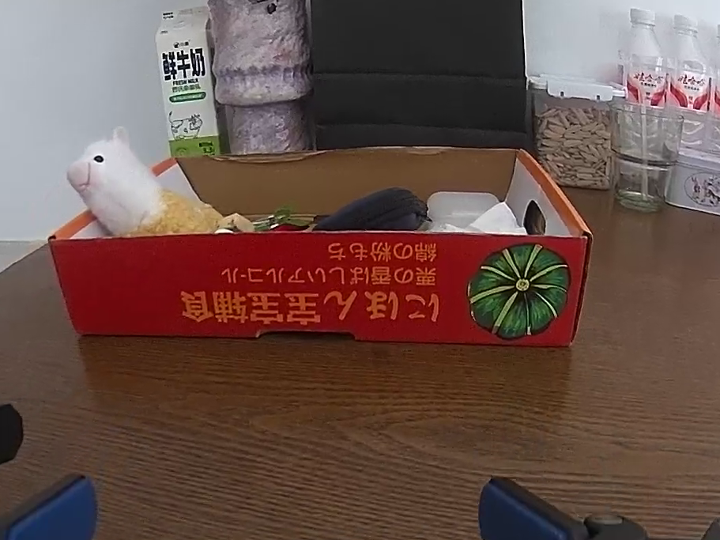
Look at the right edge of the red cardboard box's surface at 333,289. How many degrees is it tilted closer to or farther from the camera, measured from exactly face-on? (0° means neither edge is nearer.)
Closer to the camera by 8°.
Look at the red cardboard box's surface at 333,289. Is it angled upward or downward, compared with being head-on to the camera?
Downward.
